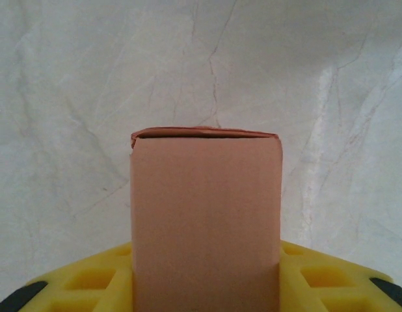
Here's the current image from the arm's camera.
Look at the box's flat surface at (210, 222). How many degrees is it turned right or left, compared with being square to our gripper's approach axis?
3° right

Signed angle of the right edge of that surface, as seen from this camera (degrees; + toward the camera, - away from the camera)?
-5

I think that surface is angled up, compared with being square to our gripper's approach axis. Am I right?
yes

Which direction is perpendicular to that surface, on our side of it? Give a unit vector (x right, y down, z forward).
x=0.04, y=0.02, z=-1.00

